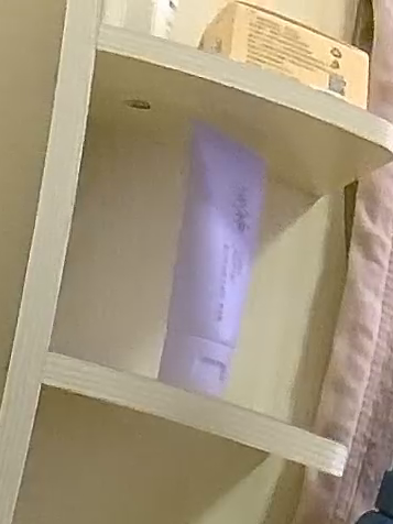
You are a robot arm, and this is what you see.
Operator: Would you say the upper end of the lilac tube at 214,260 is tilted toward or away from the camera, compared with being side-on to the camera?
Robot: Away
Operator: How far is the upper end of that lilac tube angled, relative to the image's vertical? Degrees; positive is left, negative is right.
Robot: -9
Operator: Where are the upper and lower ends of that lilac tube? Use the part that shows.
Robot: 232,130 and 190,390
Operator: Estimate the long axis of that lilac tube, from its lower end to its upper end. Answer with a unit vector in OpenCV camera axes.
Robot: (0.21, -0.95, 0.23)
